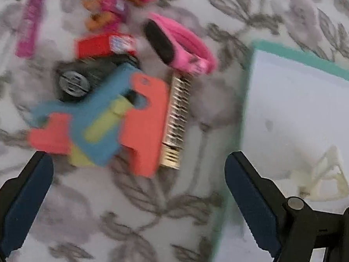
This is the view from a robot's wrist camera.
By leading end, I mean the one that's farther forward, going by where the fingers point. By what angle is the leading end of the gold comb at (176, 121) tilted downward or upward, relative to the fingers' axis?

54 degrees up

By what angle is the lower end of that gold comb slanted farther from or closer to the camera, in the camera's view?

15 degrees closer

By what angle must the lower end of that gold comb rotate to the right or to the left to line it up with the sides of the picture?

turn it 9 degrees right

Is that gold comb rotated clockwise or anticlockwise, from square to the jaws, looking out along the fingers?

clockwise

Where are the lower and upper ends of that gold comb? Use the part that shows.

(168, 168) and (183, 74)

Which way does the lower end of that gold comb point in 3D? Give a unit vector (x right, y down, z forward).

x=-0.15, y=0.97, z=-0.21

